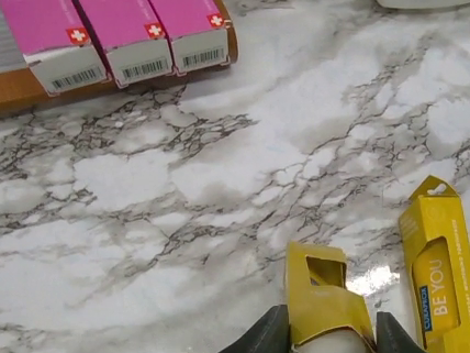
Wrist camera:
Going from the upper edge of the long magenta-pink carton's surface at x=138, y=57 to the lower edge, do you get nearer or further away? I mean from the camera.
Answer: Further away
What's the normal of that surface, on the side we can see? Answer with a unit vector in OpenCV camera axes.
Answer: [0.37, 0.79, -0.48]
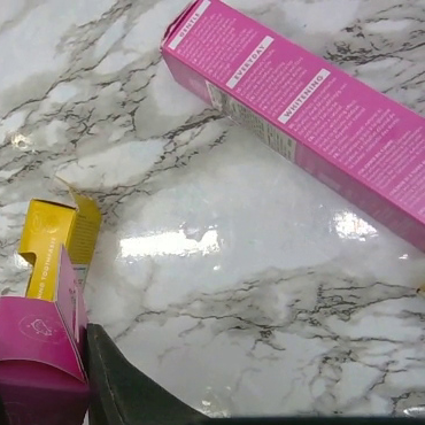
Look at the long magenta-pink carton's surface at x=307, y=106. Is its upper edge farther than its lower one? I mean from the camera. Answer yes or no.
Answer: Yes
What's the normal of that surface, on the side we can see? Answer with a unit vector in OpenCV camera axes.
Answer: [-0.16, -0.16, -0.97]
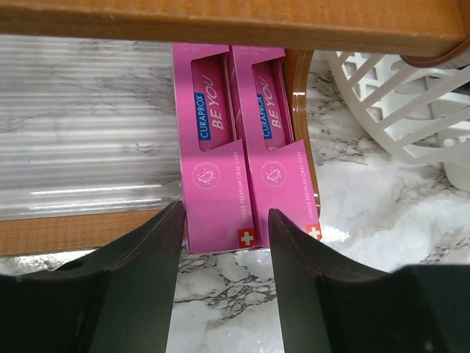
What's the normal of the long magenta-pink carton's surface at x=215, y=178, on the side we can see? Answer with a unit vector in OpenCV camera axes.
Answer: [0.18, -0.28, -0.94]
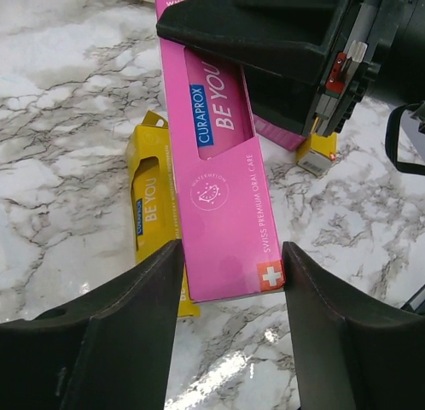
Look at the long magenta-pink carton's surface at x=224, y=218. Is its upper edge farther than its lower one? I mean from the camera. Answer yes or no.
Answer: Yes
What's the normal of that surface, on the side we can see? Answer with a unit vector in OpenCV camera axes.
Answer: [-0.16, -0.33, -0.93]
